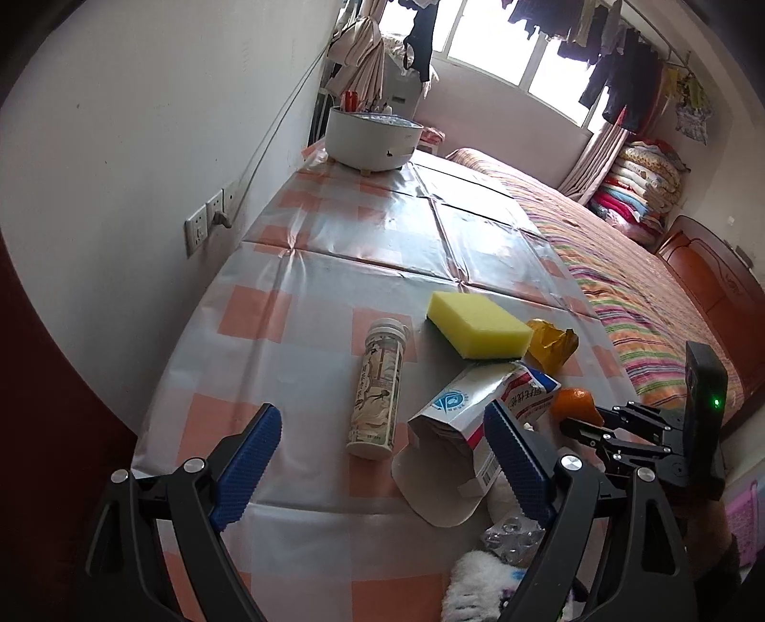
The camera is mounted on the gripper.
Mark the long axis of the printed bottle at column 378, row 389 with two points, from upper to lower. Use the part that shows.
column 387, row 318 and column 370, row 459

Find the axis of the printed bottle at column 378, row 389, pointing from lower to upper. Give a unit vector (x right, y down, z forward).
[0.10, -0.67, 0.74]

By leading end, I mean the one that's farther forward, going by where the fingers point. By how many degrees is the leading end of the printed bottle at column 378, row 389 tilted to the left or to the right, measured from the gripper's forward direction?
7° right

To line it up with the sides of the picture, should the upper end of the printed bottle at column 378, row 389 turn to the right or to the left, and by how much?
Turn it 7° left

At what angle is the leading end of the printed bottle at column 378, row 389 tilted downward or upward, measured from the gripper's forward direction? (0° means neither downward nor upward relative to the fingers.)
30° up

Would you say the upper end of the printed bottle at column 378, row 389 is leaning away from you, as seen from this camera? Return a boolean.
True

